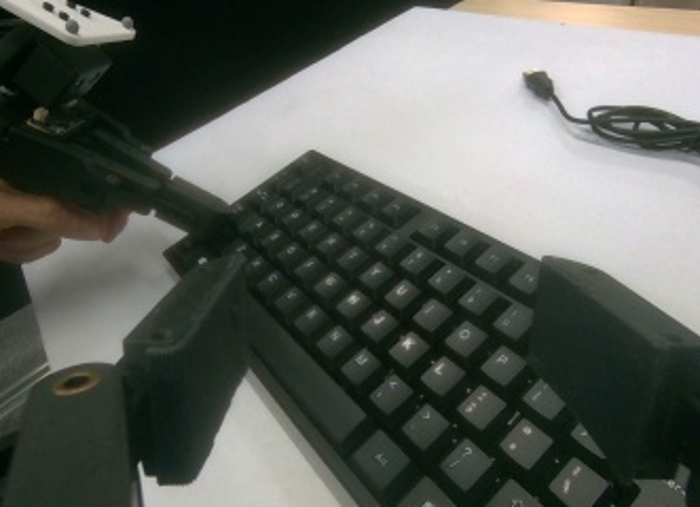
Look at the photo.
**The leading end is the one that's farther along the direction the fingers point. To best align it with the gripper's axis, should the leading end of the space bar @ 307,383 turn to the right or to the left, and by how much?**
turn it to the right by 38°

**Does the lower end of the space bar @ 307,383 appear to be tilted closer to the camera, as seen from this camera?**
yes

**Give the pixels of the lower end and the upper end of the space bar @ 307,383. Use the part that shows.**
359,441 and 257,328

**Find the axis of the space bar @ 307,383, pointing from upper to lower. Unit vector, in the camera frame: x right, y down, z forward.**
x=0.61, y=0.41, z=-0.68

